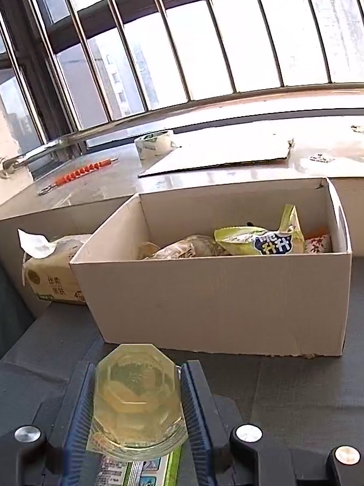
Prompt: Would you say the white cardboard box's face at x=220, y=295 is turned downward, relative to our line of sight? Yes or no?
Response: yes

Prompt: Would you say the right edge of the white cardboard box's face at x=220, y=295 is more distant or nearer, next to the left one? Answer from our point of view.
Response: nearer

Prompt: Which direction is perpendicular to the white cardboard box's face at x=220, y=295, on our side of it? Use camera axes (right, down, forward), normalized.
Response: [-0.28, 0.49, -0.83]

